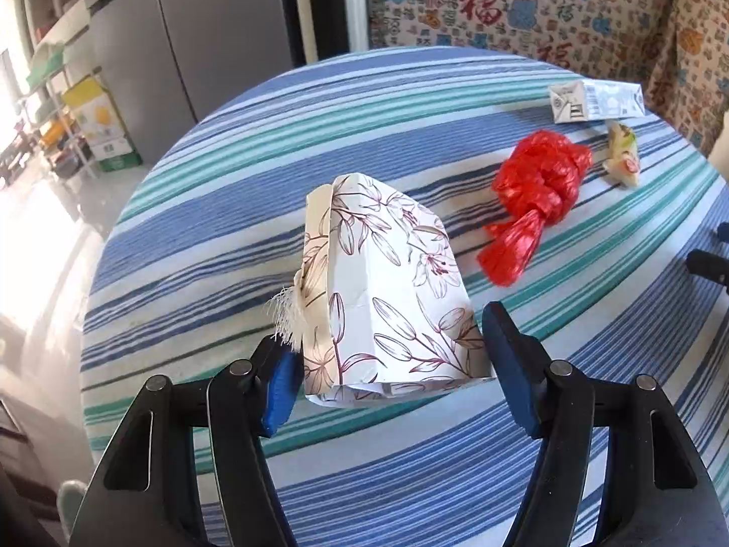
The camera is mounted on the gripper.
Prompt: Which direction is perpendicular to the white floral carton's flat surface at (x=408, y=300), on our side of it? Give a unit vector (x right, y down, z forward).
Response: x=0.51, y=-0.40, z=-0.76

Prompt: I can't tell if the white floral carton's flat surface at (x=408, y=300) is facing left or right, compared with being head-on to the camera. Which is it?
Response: right

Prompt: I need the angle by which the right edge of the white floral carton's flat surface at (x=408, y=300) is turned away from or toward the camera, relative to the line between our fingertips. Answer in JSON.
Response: {"direction": "away", "degrees": 35}

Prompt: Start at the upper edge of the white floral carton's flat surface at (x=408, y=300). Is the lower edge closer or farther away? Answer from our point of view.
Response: closer

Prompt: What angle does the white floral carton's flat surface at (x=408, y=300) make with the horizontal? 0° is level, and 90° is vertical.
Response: 36°

